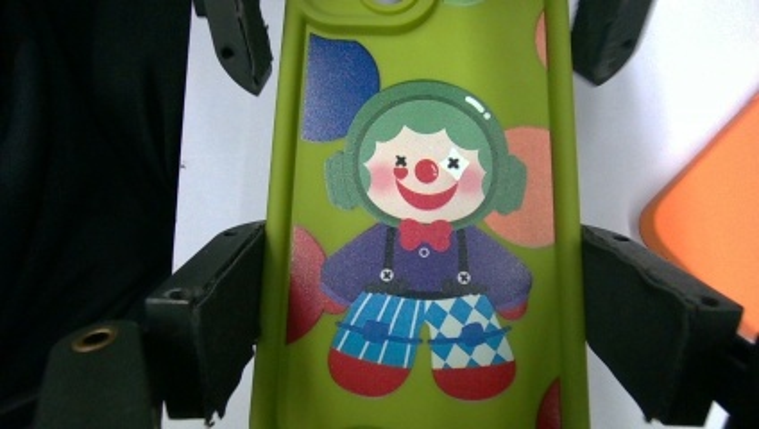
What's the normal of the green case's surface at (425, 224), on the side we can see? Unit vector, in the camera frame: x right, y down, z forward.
(-0.02, -0.17, -0.99)
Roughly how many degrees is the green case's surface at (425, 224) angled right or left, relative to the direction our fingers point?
2° left
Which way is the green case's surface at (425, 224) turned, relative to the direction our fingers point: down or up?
up
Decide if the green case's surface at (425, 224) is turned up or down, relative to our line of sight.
up
